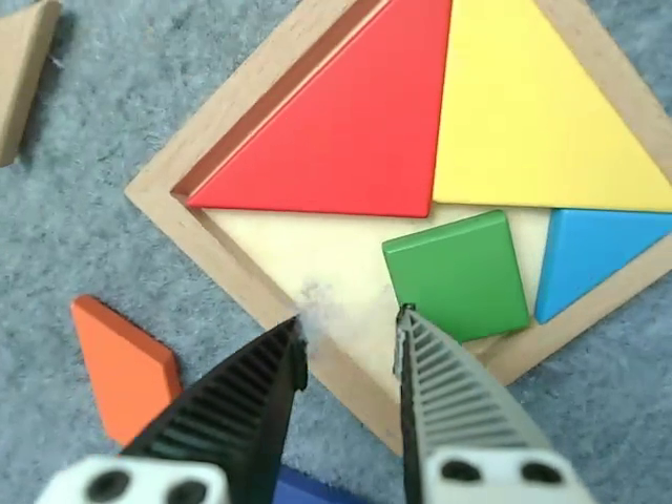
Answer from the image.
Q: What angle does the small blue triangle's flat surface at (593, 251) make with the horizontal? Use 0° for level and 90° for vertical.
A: 1 deg
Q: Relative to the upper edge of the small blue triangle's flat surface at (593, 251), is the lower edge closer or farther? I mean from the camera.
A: farther
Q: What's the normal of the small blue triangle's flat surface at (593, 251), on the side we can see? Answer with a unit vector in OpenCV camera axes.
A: x=-0.06, y=0.30, z=-0.95
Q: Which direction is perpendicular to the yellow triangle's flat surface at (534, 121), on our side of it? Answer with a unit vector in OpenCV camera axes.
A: x=-0.05, y=0.28, z=-0.96
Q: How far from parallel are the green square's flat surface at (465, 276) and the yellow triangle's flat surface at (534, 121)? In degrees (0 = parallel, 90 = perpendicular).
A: 1 deg
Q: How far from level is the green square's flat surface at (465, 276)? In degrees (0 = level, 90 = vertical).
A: 1 deg
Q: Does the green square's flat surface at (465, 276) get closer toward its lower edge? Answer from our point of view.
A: no
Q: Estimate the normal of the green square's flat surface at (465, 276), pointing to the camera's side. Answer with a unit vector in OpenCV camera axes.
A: x=-0.06, y=0.30, z=-0.95
